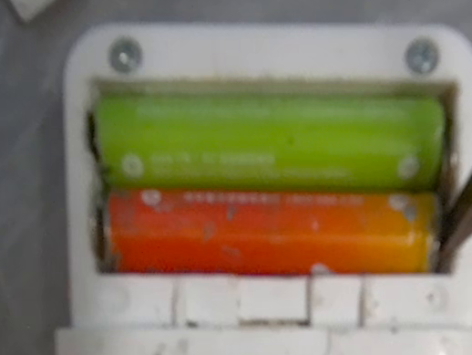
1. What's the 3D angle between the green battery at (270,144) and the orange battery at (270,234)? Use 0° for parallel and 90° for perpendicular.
3 deg.
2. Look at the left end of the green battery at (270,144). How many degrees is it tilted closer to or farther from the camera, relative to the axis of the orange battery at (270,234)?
2 deg closer.
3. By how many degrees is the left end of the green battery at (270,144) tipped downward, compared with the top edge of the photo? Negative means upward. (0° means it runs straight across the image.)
0
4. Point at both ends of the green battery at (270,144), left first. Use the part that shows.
(94,144) and (445,144)
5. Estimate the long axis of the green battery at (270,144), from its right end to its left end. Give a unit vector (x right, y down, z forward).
(-1.00, 0.01, 0.03)
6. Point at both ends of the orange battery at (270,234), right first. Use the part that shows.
(436,241) and (101,227)
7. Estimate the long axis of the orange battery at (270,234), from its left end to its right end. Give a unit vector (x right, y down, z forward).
(1.00, 0.02, -0.07)
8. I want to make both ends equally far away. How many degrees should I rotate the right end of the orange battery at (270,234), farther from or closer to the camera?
Turn it 1 deg farther from the camera.
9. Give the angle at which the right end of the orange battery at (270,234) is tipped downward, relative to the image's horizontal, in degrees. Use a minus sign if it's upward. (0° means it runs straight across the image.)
2
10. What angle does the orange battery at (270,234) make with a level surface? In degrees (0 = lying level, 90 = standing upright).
6 deg.
